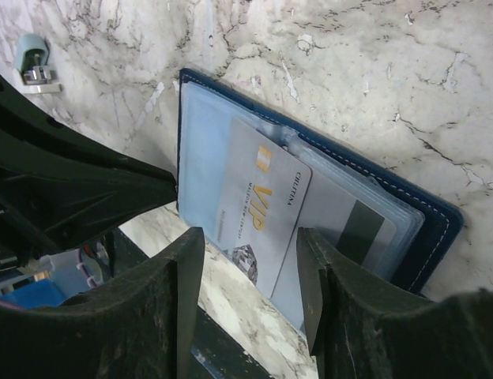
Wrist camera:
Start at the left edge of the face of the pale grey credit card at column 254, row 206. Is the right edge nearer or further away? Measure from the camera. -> nearer
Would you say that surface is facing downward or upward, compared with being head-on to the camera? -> downward
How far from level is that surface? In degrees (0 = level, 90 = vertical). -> 2°
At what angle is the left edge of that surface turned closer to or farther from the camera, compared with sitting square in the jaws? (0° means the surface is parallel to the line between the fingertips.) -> farther from the camera by 46°
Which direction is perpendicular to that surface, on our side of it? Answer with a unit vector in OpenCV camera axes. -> [-0.74, 0.27, -0.61]
